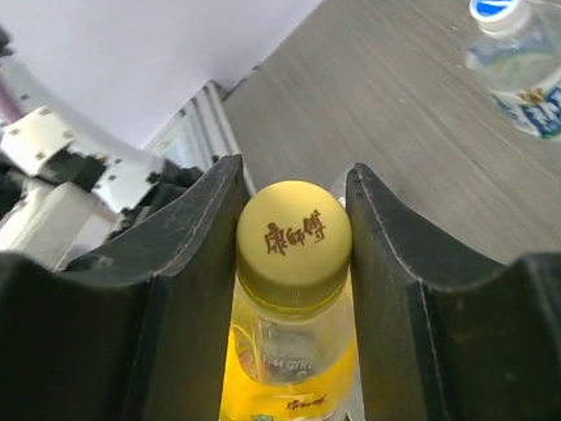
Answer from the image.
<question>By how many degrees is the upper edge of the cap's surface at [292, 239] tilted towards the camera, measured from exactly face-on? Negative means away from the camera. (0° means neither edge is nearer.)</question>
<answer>-24</answer>
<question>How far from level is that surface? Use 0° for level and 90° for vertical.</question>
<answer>45 deg</answer>
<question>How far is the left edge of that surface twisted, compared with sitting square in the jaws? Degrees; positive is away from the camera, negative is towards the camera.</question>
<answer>-6</answer>
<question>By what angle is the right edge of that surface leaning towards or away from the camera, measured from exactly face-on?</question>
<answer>6 deg away</answer>
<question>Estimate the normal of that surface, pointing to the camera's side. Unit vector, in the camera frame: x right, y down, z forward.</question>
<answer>x=0.07, y=-0.46, z=-0.89</answer>
